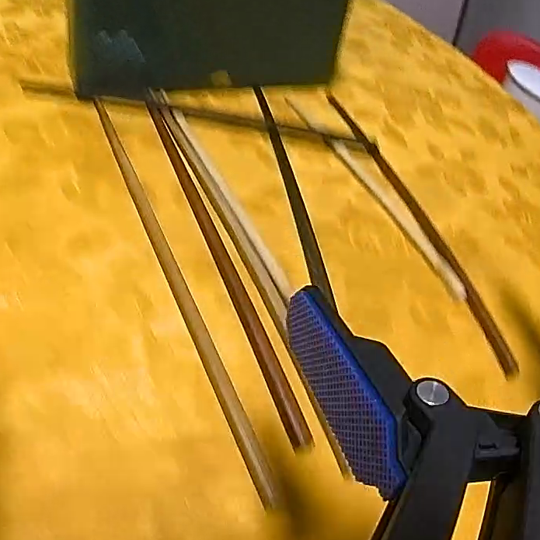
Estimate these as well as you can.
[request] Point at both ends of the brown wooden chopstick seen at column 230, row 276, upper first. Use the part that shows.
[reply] column 148, row 104 and column 303, row 449
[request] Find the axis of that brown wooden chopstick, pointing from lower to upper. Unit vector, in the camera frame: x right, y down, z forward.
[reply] x=-0.40, y=-0.74, z=0.54
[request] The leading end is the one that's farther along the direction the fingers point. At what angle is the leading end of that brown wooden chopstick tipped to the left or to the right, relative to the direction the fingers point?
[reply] to the left by 11°
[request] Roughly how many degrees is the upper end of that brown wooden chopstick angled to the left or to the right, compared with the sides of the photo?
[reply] to the left by 24°
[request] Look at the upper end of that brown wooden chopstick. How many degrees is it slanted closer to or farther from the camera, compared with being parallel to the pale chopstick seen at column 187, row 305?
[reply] farther from the camera by 2°
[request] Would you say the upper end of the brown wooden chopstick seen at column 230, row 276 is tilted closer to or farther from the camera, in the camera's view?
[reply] farther from the camera
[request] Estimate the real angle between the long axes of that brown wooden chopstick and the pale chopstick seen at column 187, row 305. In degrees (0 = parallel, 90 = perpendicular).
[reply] 4°
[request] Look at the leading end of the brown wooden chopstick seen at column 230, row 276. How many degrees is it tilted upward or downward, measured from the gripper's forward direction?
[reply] upward by 22°
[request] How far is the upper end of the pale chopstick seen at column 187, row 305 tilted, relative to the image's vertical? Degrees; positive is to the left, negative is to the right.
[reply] 24
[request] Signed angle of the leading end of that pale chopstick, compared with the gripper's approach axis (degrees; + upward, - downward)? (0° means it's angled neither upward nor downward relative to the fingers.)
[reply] 22
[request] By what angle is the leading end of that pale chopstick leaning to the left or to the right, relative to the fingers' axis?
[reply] to the left by 15°
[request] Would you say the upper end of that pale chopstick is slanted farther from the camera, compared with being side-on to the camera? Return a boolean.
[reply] true
